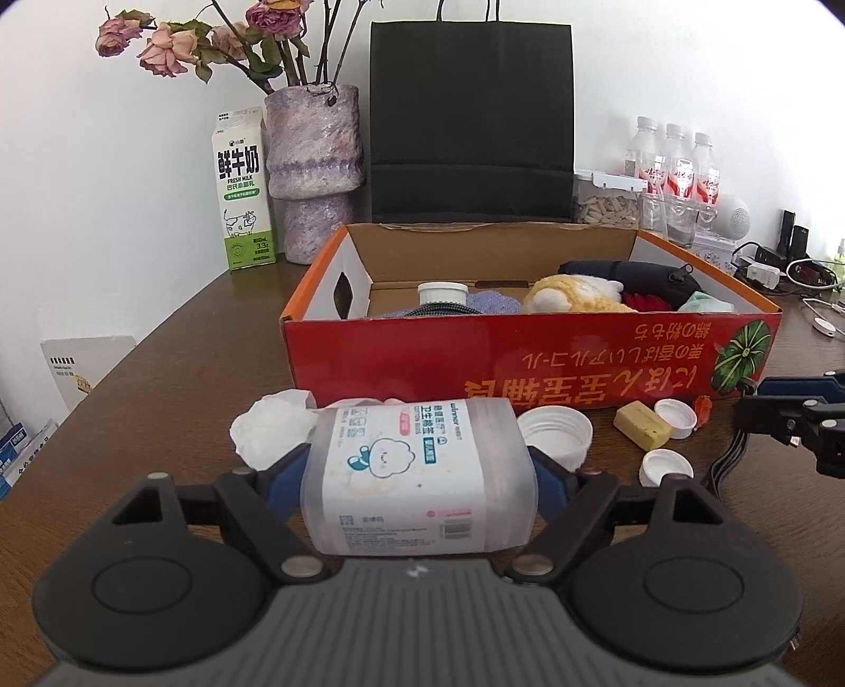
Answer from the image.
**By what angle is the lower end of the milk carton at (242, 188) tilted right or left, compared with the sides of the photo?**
4 degrees right

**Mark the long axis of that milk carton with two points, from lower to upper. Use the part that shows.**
(250, 266) and (238, 110)

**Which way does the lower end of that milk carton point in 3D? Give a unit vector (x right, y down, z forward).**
(0.00, 0.89, 0.45)

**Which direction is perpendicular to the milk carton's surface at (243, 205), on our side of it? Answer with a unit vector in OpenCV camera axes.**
(0.24, 0.44, -0.87)

